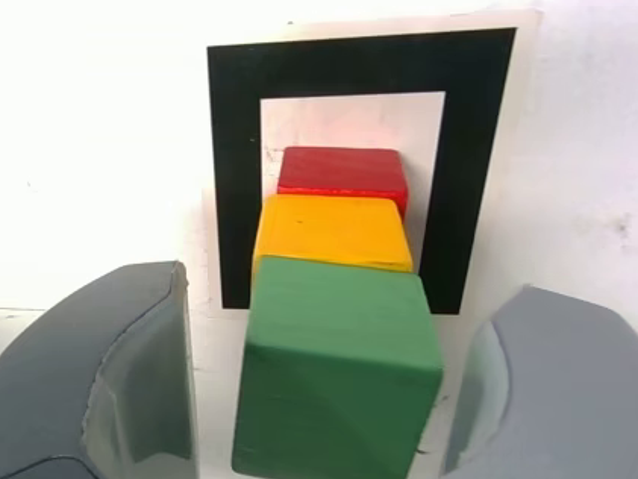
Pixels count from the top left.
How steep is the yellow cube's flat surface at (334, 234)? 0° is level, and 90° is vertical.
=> 90°.
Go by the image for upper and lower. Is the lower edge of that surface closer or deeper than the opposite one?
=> Closer.
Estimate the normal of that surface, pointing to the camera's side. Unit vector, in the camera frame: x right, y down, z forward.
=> [0.07, -0.89, -0.44]
